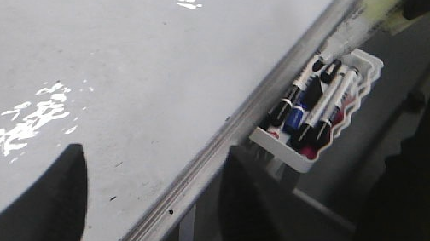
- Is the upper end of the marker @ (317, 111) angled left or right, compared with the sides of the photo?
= right
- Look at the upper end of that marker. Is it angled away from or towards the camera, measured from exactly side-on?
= away
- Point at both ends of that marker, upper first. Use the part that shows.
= (341, 72) and (294, 149)
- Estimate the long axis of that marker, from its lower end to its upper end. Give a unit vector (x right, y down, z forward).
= (0.53, -0.62, 0.58)
